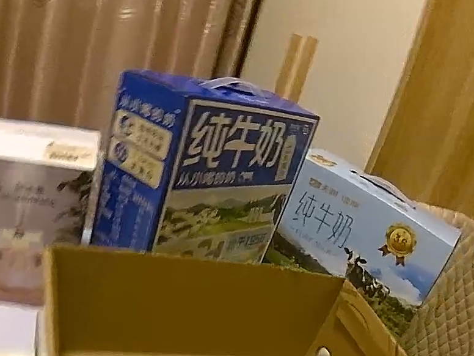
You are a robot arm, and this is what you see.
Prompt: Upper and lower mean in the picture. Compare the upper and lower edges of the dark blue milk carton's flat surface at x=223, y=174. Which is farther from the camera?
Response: Lower

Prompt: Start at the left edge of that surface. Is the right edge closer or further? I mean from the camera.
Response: Further

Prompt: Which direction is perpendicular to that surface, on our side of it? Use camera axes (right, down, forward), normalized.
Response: (0.72, 0.41, -0.56)

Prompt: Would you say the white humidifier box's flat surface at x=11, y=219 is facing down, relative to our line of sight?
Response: Yes

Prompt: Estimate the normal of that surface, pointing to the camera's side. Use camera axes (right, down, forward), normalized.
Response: (0.21, 0.36, -0.91)

